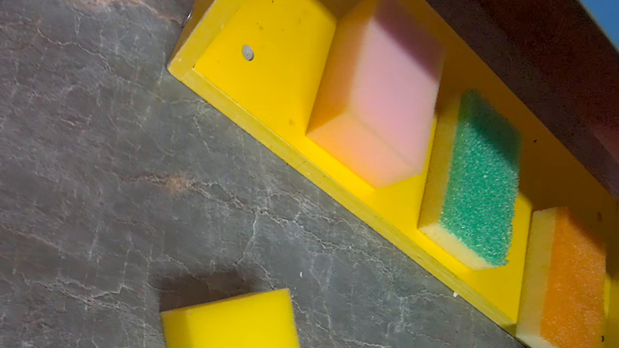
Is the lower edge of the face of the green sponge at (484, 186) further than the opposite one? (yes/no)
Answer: No
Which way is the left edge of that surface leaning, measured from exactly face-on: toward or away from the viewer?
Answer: Toward
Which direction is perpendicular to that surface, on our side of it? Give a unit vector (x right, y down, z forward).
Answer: [0.71, -0.33, -0.62]
